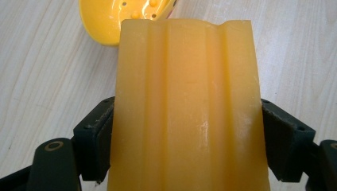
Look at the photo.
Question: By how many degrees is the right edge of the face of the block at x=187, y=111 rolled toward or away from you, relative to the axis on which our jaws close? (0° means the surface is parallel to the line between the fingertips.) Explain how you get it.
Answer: Normal (right, down, forward): (-0.01, -0.18, -0.98)
Line between the fingertips: (1.00, 0.00, 0.00)
Result: 0 degrees

